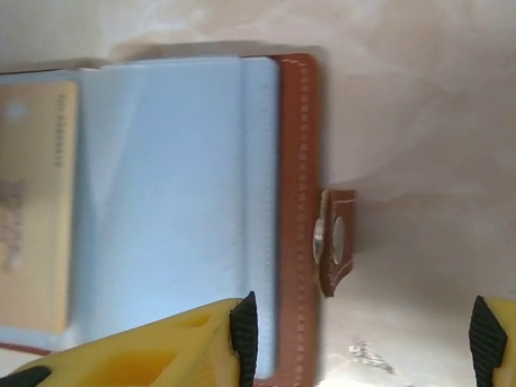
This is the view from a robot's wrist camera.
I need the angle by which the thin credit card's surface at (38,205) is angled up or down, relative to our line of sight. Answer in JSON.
{"direction": "down", "degrees": 4}
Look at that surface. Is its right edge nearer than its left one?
yep
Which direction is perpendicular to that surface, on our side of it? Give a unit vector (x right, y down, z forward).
(-0.47, 0.04, -0.88)
